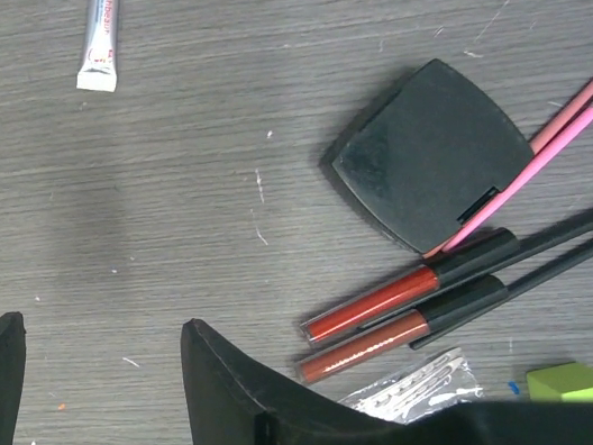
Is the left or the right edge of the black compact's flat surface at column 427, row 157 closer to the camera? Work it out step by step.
Normal (right, down, forward): x=0.25, y=0.08, z=-0.97
Result: left
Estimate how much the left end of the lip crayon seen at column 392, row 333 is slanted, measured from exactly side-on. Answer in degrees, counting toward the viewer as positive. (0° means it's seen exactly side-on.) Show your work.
Ends: left column 299, row 376; right column 502, row 283
Axis, right to left (right, down, forward): x=-0.87, y=0.47, z=-0.15
Result: 12
